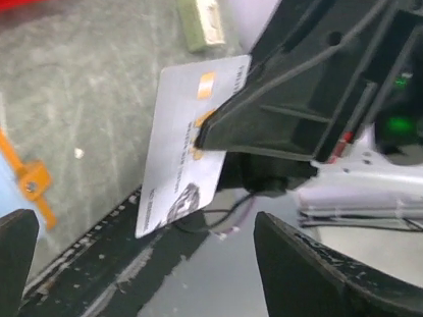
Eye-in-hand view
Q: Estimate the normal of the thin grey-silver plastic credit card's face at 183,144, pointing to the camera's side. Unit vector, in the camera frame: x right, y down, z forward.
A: x=0.73, y=0.48, z=-0.49
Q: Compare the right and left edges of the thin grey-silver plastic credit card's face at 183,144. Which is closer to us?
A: Left
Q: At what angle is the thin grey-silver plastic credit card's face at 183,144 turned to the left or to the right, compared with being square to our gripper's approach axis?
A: Right by 42°
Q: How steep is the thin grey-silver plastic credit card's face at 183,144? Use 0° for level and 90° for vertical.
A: 35°
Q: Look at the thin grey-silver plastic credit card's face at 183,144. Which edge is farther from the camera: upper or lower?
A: Lower
